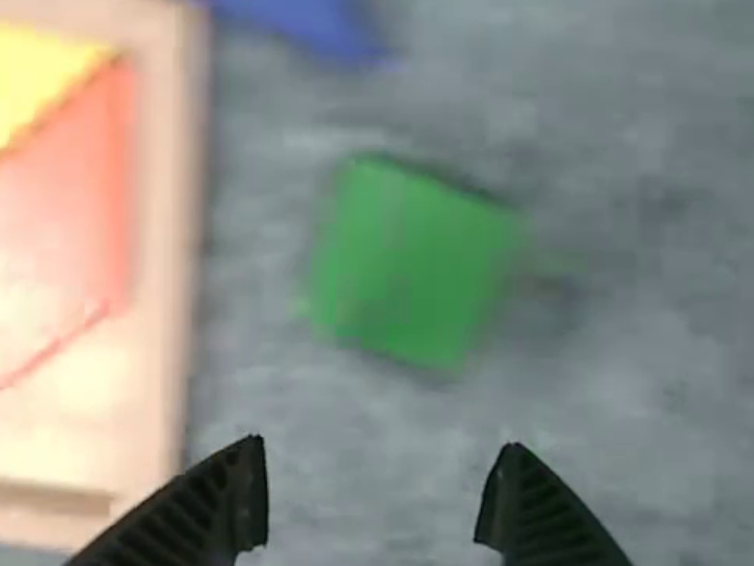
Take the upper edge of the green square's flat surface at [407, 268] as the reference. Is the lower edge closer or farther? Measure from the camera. Farther
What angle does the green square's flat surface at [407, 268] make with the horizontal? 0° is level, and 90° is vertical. 2 degrees
